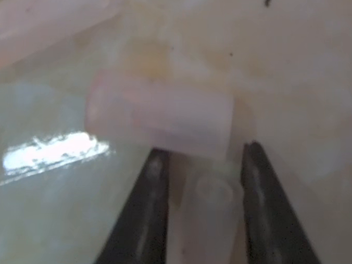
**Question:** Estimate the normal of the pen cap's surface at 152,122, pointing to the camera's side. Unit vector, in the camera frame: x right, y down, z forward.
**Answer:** x=-0.19, y=0.37, z=-0.91

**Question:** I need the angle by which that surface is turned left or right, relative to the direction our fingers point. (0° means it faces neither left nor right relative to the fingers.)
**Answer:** left by 8°

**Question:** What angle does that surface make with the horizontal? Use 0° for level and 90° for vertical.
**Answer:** 5°

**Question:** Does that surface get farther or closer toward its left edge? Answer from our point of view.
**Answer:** farther

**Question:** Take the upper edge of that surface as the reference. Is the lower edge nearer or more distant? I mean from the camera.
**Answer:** more distant

